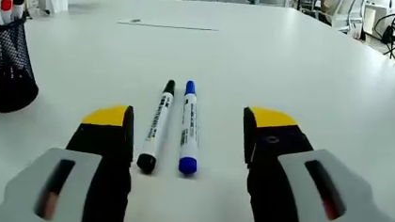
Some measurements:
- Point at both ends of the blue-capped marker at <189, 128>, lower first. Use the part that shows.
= <188, 174> and <190, 81>
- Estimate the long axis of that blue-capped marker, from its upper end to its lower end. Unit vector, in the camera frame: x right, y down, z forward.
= (0.02, 0.64, -0.77)
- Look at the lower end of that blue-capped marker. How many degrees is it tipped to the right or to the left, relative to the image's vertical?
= To the left by 1°.
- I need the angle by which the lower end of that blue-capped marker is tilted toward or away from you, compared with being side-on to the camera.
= Toward me by 49°.
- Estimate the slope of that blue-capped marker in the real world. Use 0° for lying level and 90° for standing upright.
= 0°.
